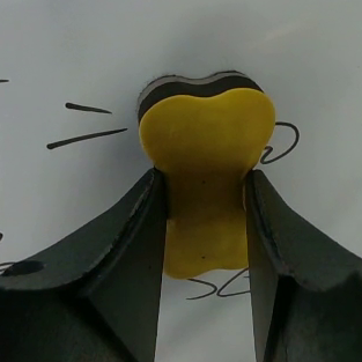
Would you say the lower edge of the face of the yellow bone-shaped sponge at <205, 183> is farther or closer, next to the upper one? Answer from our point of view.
farther
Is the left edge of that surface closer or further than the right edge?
closer
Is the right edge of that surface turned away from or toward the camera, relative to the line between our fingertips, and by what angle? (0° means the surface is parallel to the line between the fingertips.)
away from the camera by 11 deg
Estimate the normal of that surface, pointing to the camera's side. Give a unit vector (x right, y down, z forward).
[0.09, 0.59, -0.81]
